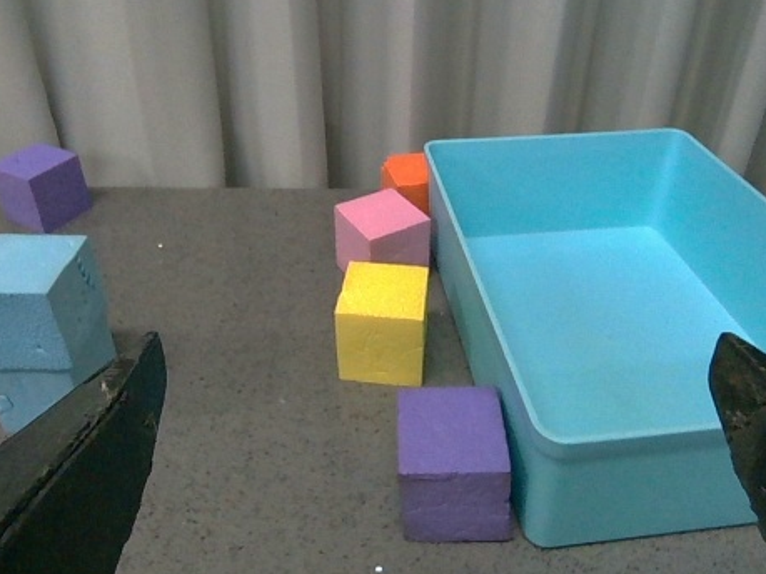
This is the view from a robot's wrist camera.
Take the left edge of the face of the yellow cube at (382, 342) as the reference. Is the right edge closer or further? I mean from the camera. Closer
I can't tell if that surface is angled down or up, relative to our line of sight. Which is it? Down
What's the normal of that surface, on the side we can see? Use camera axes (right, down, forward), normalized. x=-0.14, y=0.62, z=-0.77
